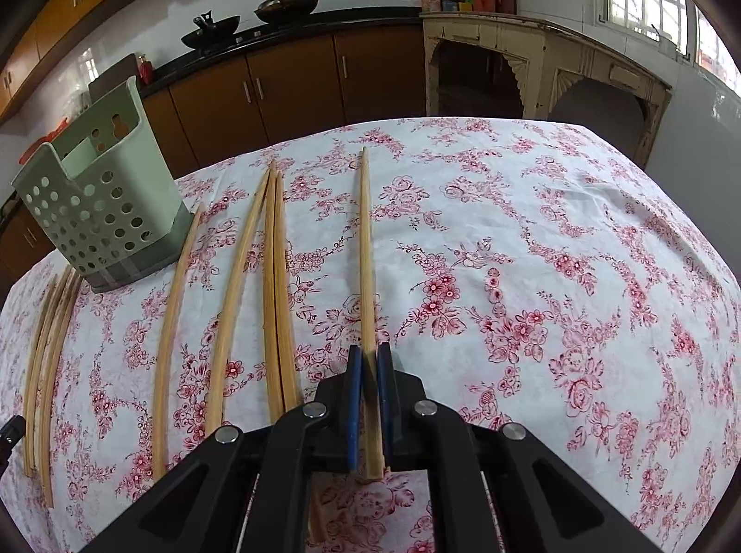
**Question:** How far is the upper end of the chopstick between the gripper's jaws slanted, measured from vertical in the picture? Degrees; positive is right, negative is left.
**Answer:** -2

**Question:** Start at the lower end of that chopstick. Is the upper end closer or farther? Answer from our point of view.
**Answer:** Farther.

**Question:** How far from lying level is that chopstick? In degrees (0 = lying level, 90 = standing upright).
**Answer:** 1°.

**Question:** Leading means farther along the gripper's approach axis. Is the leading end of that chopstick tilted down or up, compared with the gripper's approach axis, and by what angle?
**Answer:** 37° up.

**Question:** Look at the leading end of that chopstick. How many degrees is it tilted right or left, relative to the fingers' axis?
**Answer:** 2° left.

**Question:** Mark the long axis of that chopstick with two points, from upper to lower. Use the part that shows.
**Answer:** 363,146 and 374,480

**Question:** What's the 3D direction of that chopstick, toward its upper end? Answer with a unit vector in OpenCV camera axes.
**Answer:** x=-0.03, y=-0.77, z=0.64

